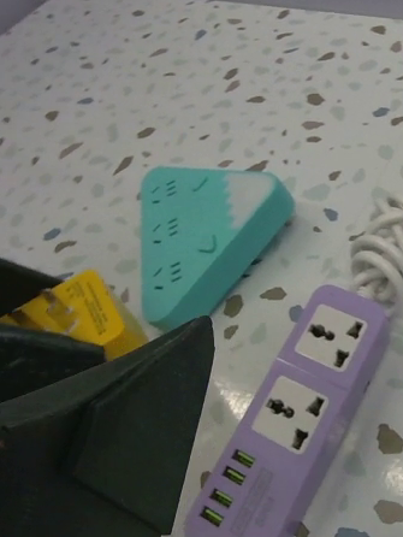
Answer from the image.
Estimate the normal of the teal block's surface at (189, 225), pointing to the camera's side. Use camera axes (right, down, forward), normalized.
[-0.55, -0.47, -0.69]
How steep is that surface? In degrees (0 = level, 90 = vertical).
11 degrees
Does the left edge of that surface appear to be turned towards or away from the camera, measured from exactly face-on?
Away
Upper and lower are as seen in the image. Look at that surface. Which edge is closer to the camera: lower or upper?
Lower
